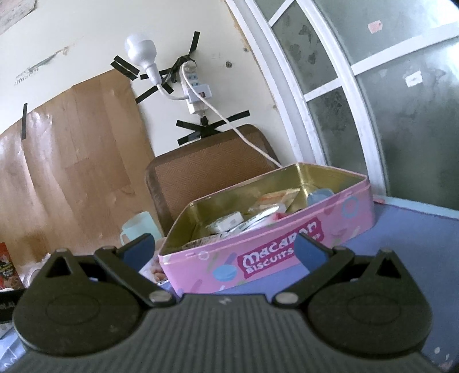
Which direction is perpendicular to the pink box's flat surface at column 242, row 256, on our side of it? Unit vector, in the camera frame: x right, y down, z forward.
(0.02, 0.19, -0.98)

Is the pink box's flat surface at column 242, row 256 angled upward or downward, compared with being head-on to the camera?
Down.

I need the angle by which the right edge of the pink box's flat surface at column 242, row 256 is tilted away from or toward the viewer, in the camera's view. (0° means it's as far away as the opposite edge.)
Away by 5°.

